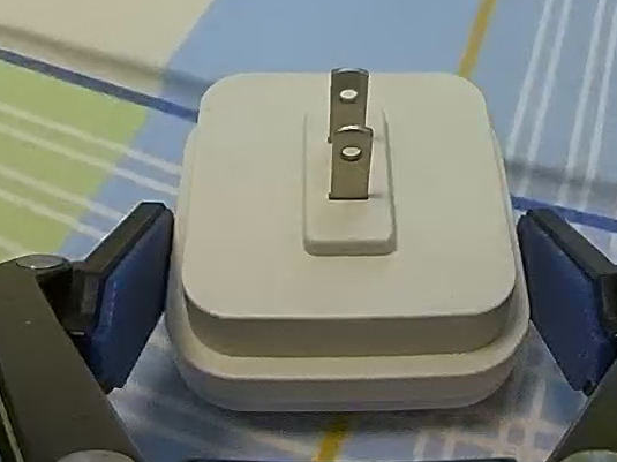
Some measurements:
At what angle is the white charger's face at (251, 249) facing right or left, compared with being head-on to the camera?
4° left
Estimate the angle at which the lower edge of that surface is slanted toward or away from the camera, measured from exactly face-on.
32° toward the camera
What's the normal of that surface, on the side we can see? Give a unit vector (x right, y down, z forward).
[-0.01, -0.54, -0.84]
